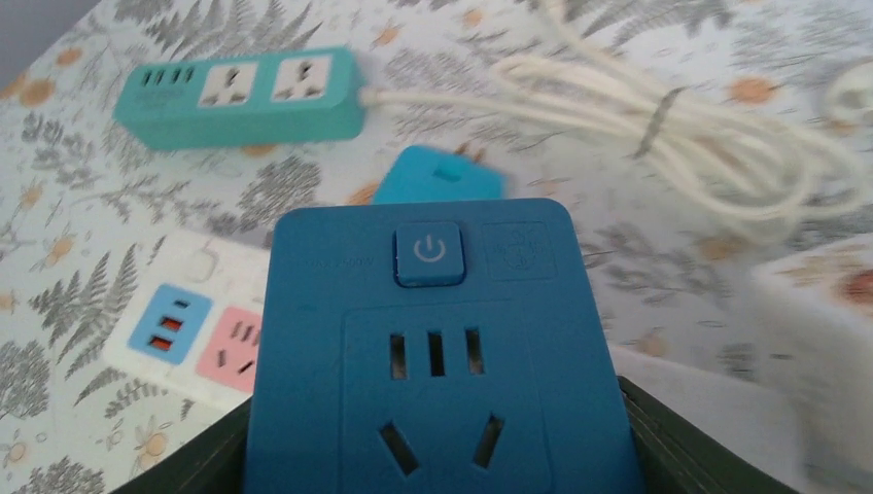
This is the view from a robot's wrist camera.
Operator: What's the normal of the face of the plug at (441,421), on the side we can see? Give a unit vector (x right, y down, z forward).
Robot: (0.05, -0.45, -0.89)
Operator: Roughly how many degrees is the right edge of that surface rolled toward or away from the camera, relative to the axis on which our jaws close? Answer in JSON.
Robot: {"direction": "away", "degrees": 5}
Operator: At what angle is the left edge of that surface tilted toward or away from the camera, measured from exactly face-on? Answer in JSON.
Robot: {"direction": "toward", "degrees": 3}
